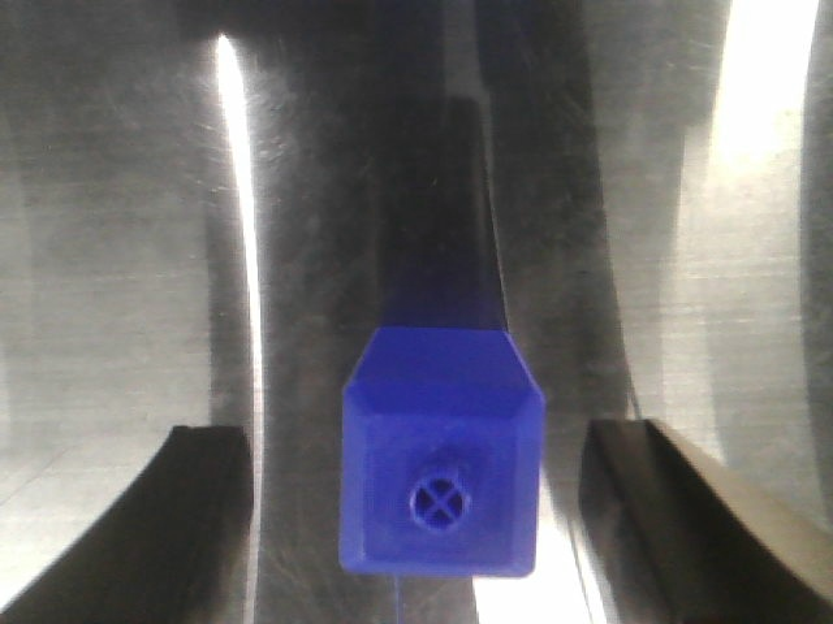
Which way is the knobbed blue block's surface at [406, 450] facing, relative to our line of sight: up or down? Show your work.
Normal (right, down, forward): (0.01, 0.11, -0.99)
Result: Down
